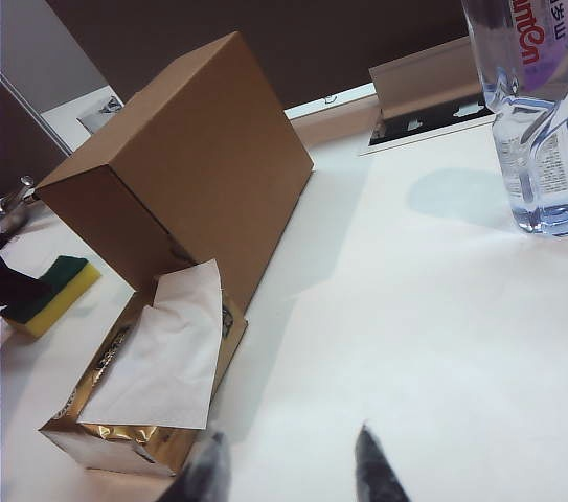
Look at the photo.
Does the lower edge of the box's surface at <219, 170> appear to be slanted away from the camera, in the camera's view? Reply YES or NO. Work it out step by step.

Normal (right, down, forward): [0.82, -0.13, -0.56]
Result: NO

